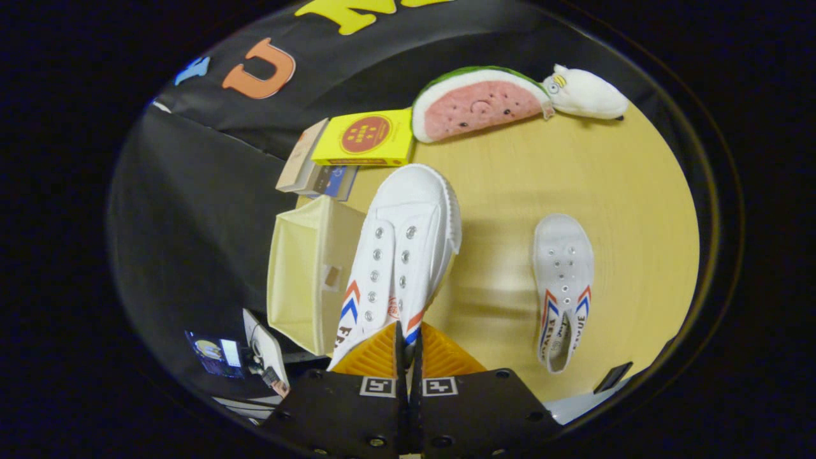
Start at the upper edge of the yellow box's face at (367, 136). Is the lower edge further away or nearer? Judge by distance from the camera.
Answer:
nearer
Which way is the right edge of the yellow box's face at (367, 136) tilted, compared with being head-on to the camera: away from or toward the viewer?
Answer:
toward
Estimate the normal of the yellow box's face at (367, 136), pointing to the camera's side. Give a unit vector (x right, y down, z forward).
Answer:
(-0.21, -0.17, -0.96)
